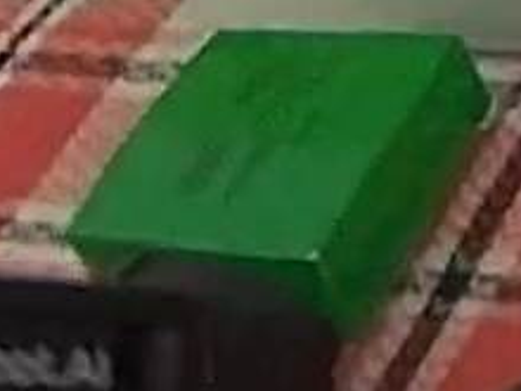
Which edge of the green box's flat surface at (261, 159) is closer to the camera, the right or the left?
The right edge

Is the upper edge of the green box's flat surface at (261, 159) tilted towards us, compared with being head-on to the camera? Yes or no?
No

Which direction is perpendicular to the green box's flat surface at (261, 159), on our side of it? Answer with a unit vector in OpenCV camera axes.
[-0.38, -0.74, -0.55]

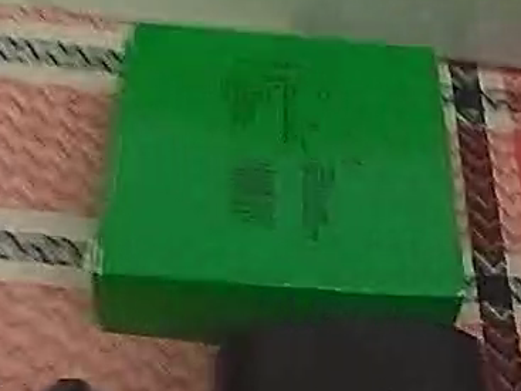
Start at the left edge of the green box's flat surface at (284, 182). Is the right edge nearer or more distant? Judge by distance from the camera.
More distant

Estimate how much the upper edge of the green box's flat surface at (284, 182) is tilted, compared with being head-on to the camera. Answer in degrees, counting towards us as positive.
-40

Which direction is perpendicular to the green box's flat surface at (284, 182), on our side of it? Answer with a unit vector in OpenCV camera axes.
[0.10, -0.63, -0.77]

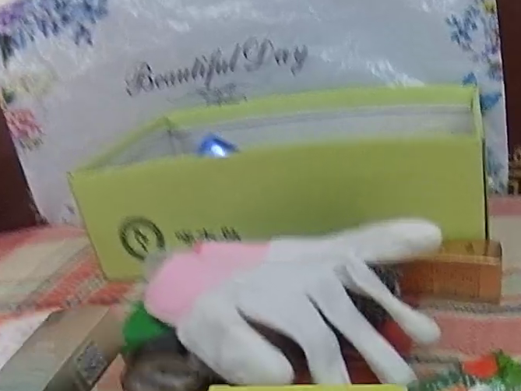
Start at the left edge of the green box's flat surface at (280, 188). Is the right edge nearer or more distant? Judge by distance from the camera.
Nearer

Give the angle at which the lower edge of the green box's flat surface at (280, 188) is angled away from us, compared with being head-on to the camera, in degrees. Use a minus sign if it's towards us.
23

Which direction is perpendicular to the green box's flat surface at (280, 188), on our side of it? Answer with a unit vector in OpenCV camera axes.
[-0.31, 0.38, -0.87]

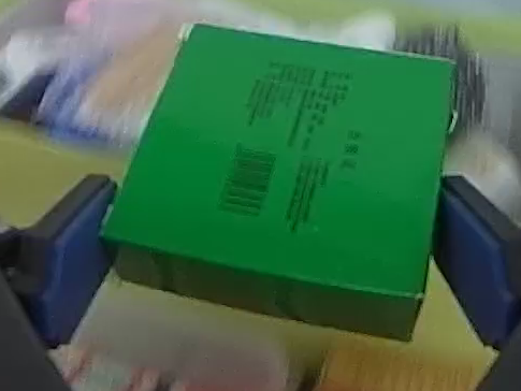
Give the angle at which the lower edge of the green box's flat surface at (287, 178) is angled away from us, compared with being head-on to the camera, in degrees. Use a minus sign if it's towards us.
-35

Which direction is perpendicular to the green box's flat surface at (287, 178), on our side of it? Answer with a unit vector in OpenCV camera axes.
[-0.04, -0.56, -0.83]

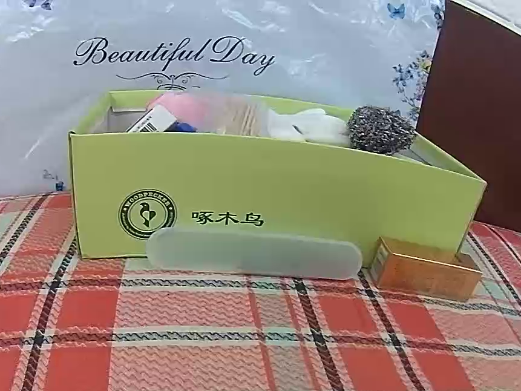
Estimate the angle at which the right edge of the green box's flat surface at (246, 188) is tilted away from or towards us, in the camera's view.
Away from us by 8 degrees

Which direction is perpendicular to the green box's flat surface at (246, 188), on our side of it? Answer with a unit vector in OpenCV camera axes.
[0.15, 0.40, -0.90]

